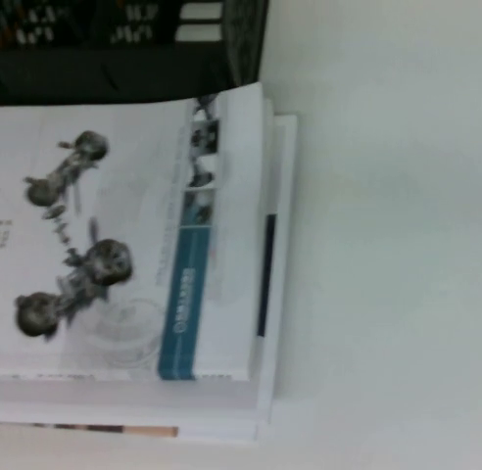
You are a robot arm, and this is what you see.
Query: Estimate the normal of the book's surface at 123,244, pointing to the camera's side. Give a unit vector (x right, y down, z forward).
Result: x=-0.16, y=-0.42, z=-0.89
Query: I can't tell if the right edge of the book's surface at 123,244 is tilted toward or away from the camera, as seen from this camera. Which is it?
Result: toward the camera
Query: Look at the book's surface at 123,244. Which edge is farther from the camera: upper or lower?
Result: the upper edge
